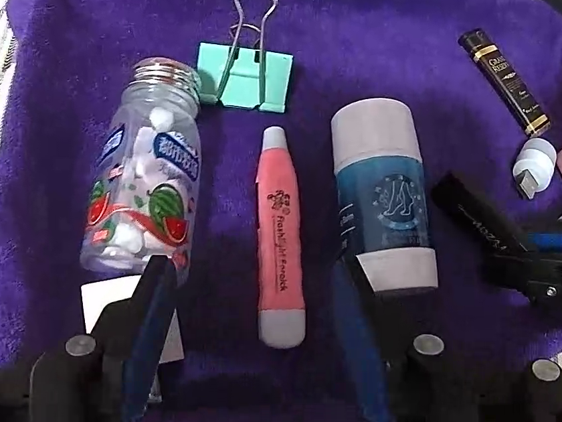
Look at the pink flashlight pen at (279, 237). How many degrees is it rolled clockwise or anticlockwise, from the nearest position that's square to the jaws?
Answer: 2° anticlockwise
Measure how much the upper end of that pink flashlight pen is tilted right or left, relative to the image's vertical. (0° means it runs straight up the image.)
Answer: 2° left
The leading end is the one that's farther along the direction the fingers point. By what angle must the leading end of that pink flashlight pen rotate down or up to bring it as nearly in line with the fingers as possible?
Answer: turn it 49° down
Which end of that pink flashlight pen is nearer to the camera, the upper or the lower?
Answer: lower
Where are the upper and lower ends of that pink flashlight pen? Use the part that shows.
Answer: (274, 126) and (283, 348)
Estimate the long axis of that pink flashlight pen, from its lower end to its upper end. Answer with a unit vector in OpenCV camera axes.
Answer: [-0.05, -0.95, 0.32]
